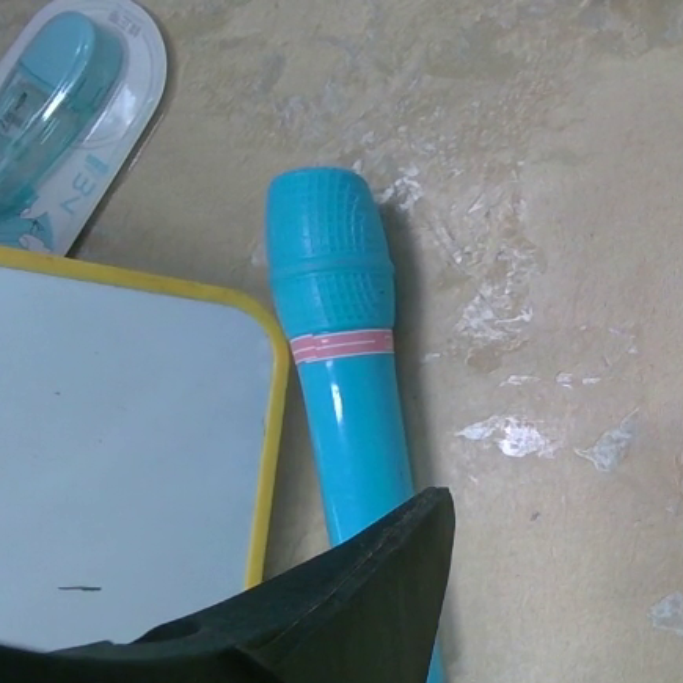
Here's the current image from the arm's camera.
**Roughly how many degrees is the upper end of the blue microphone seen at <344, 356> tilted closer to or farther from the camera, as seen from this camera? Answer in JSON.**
{"direction": "farther", "degrees": 2}

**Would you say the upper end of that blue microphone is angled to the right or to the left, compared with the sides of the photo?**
left

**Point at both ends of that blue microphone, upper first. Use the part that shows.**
<312, 168> and <376, 535>

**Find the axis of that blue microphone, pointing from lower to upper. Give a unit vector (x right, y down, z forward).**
x=-0.15, y=-0.99, z=0.05

